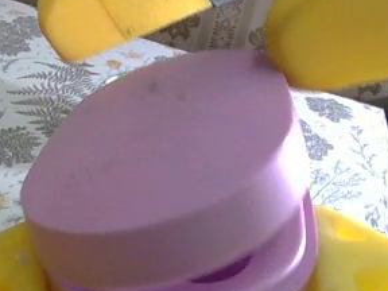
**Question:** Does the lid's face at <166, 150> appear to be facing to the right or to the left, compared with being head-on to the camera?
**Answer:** Left.

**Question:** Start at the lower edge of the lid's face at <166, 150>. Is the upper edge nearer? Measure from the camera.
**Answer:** No.

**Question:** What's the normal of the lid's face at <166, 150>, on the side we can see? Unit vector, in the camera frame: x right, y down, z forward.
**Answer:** [-0.24, -0.83, -0.51]

